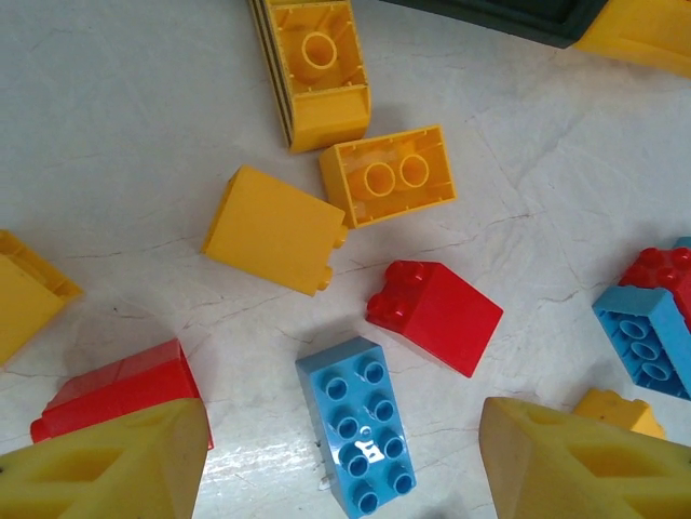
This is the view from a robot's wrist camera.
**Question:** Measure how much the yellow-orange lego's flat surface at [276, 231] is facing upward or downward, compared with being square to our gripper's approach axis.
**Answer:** upward by 23°

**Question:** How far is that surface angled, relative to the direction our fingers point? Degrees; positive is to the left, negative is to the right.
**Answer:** -23

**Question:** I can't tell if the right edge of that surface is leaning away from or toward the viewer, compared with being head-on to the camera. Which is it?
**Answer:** away from the viewer

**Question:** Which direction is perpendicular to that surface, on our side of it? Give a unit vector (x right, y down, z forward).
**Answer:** [0.37, 0.04, -0.93]

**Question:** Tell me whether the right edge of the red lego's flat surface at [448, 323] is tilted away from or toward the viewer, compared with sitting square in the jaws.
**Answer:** away from the viewer

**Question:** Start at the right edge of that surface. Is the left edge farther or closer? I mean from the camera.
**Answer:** closer

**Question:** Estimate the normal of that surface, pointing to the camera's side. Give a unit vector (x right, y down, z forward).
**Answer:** [0.37, 0.02, -0.93]

